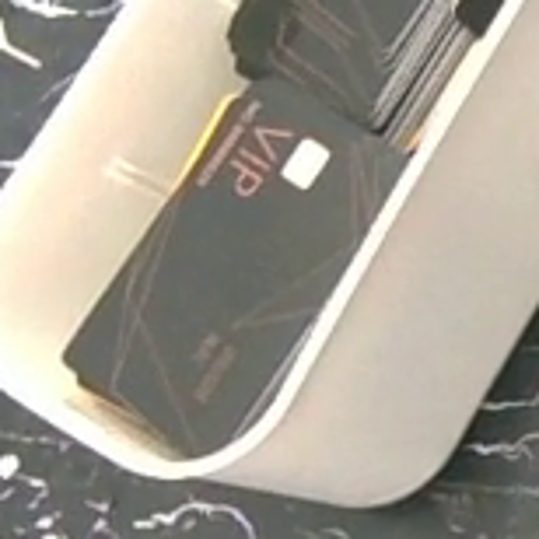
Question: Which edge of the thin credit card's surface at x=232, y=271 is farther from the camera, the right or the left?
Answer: the left edge

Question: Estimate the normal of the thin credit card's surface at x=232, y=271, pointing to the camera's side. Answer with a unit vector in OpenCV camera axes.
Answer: (-0.55, -0.30, -0.78)

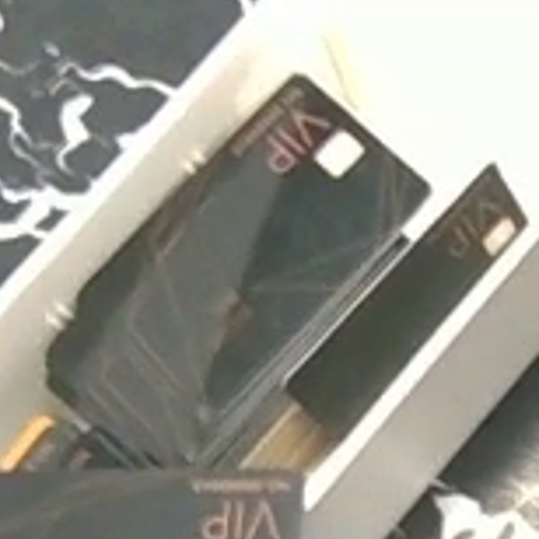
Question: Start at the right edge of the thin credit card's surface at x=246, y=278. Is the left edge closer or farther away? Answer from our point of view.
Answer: farther away

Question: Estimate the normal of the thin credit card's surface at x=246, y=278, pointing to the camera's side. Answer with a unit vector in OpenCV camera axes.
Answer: (-0.28, -0.33, -0.90)

